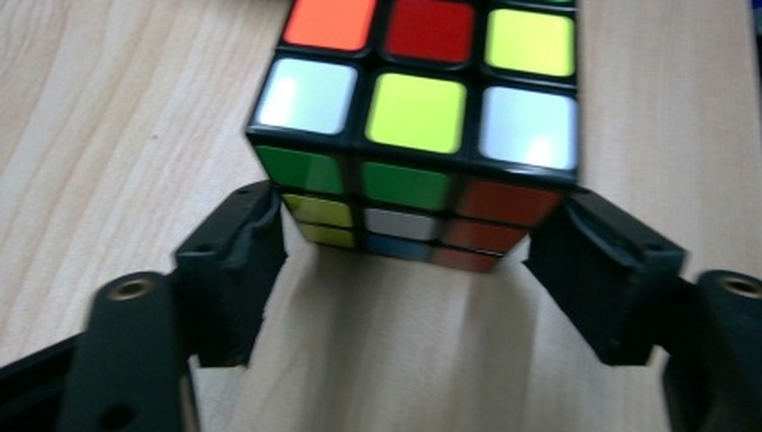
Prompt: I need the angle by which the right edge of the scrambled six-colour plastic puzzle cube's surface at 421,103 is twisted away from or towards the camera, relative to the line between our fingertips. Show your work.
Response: Normal (right, down, forward): x=-0.02, y=-0.31, z=-0.95
Line between the fingertips: x=1.00, y=0.00, z=0.00
Result: Towards the camera by 1°

